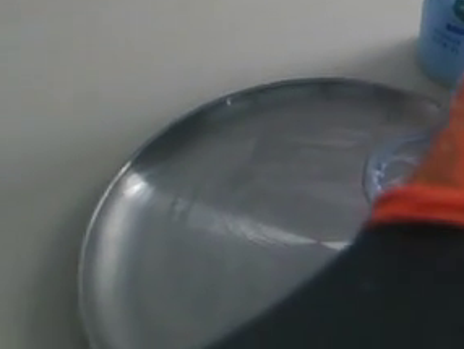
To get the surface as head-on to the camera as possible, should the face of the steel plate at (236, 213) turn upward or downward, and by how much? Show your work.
Normal (right, down, forward): x=-0.04, y=-0.65, z=-0.76
Result: turn it 38° down
